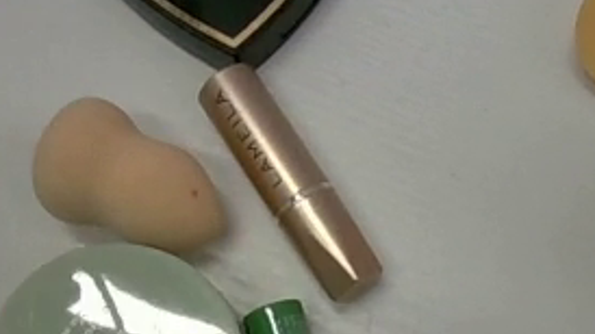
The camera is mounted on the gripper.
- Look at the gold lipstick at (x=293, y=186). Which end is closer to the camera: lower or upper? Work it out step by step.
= Ends: upper (x=216, y=74); lower (x=365, y=291)
Axis, lower to upper (right, down, forward): x=-0.54, y=-0.77, z=0.34
Result: the lower end
